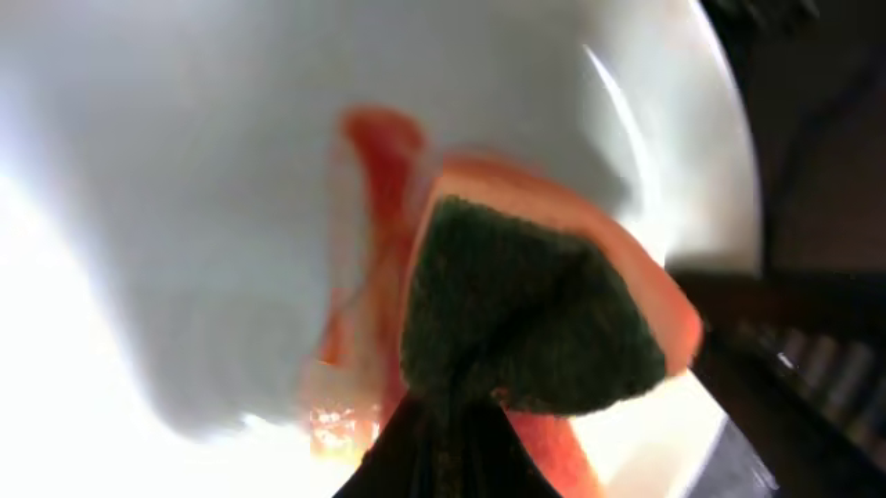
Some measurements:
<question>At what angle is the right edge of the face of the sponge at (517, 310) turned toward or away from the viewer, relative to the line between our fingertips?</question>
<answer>4 deg away</answer>
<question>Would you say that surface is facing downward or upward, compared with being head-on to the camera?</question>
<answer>Down</answer>
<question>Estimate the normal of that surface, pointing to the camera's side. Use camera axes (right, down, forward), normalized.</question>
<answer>[0.06, 0.19, -0.98]</answer>
